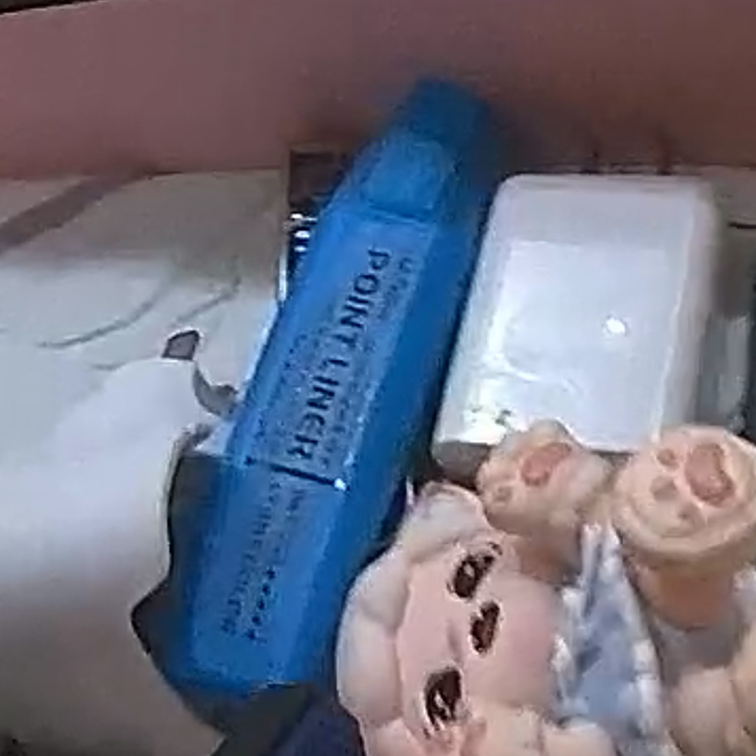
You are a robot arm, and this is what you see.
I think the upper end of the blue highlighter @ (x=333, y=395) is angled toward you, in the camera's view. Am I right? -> No.
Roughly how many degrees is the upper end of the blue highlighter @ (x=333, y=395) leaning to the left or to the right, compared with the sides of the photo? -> 20 degrees right.
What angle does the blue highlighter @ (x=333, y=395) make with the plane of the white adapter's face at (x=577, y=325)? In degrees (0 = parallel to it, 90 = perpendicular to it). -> 5 degrees.
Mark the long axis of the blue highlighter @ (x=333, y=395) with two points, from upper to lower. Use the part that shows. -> (x=456, y=86) and (x=231, y=711)
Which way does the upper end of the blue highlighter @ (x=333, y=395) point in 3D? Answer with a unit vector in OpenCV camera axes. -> (0.30, -0.82, 0.48)
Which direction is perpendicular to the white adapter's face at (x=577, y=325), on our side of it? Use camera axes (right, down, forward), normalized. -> (-0.35, -0.49, -0.80)
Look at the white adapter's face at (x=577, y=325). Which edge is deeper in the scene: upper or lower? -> Upper.
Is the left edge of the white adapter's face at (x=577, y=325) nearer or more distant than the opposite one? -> More distant.
